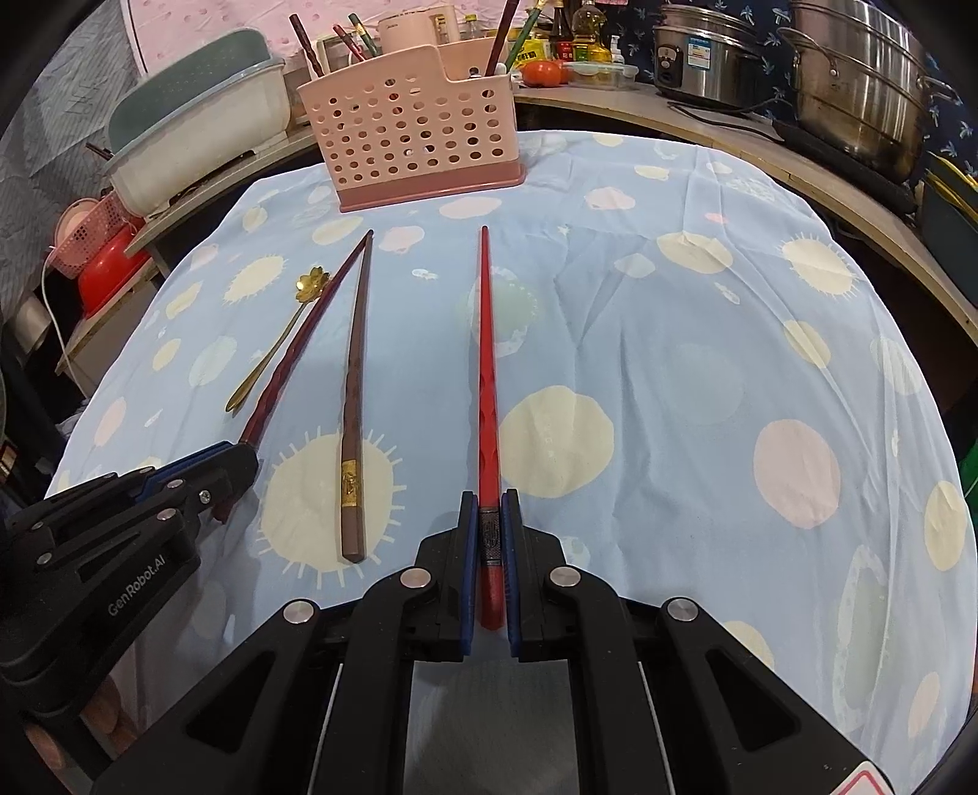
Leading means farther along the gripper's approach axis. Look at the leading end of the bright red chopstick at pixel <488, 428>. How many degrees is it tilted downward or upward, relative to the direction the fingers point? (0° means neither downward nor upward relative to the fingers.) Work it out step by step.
Ends: upper <484, 226>; lower <492, 630>
Axis, lower to upper (right, down, forward): [-0.02, -0.77, 0.64]
Fingers: [0.01, -0.22, 0.98]
Result: up by 38°
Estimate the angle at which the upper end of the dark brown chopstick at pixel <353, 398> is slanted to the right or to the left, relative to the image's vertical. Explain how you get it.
Ends: upper <370, 235>; lower <354, 562>
Result: right by 3°
